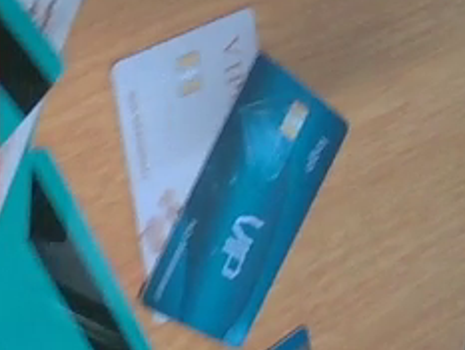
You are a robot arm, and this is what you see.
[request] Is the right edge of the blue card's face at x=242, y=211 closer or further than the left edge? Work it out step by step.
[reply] Normal (right, down, forward): (0.72, 0.17, -0.67)
Result: Further.
